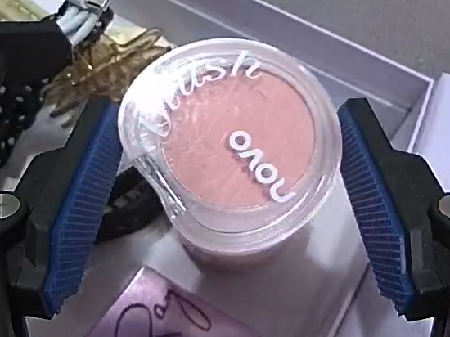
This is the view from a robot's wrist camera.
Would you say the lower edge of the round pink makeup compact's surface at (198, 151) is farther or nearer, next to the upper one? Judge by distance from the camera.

Nearer

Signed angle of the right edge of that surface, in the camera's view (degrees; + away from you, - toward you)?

-5

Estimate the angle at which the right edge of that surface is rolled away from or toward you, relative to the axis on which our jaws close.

2° toward

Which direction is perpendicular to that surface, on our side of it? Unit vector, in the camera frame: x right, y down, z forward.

x=-0.04, y=-0.27, z=-0.96

